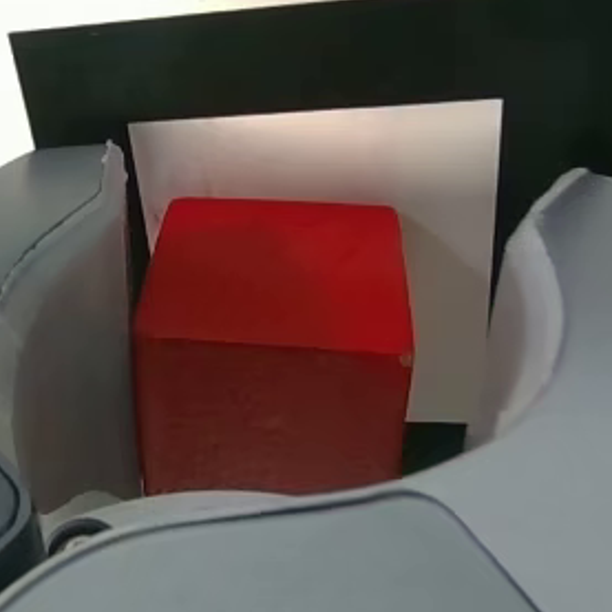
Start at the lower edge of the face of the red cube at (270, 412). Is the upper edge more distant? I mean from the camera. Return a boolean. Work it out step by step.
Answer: Normal (right, down, forward): (0.01, 0.54, -0.84)
Result: false
